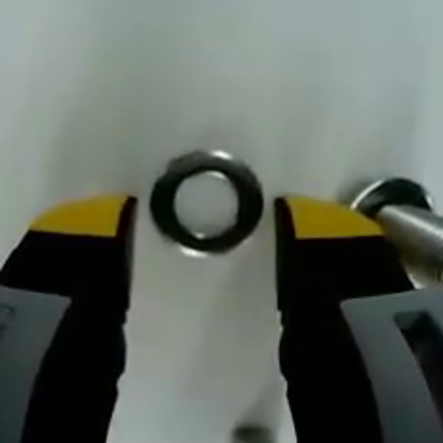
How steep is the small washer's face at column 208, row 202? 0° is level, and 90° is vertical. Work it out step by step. Normal (right, down, forward): x=0.05, y=0.24, z=-0.97
Up: x=0.04, y=0.24, z=-0.97
Result: 1 degree.
